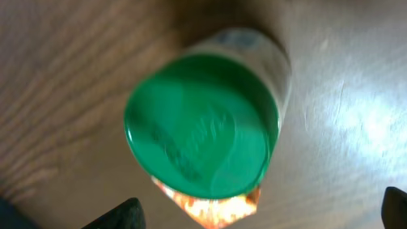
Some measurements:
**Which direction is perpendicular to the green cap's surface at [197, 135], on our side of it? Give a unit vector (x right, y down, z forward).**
(-0.31, 0.39, -0.87)

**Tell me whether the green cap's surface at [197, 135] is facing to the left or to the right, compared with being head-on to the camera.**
Left

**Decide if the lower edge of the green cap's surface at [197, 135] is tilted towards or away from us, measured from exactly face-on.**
Away

